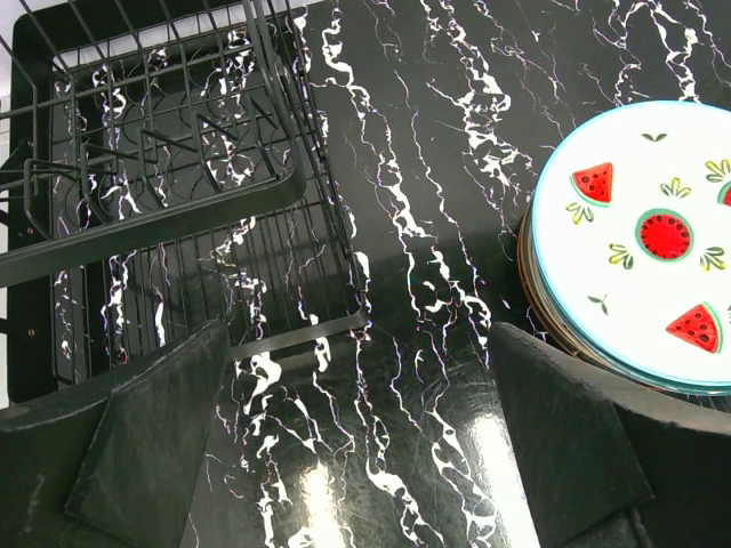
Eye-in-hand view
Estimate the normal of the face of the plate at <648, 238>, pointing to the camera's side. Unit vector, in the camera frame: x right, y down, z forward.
x=-0.06, y=-0.26, z=-0.96
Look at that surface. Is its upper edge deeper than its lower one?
Yes.
